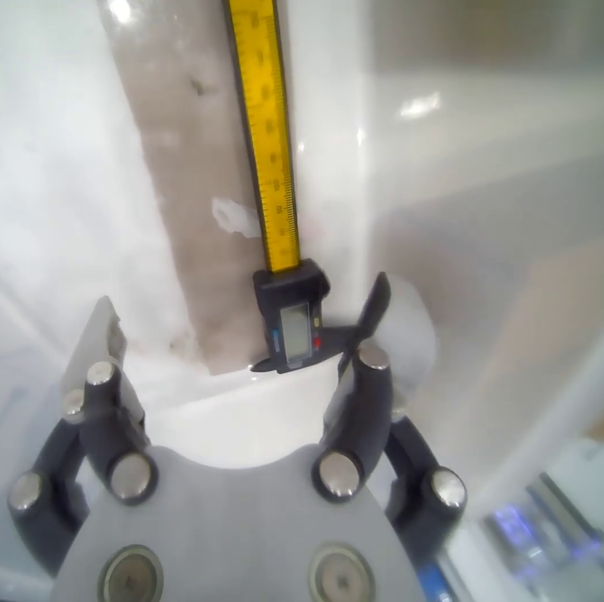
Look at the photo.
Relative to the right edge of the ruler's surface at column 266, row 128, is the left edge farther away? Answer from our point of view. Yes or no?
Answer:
no
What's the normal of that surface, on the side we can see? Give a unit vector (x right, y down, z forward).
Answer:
x=0.33, y=0.59, z=-0.74
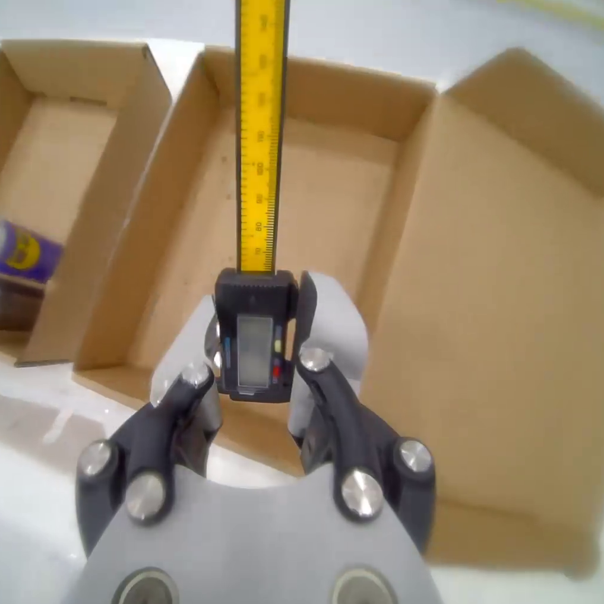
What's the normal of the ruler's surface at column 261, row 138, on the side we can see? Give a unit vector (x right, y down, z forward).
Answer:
x=0.07, y=0.46, z=-0.88
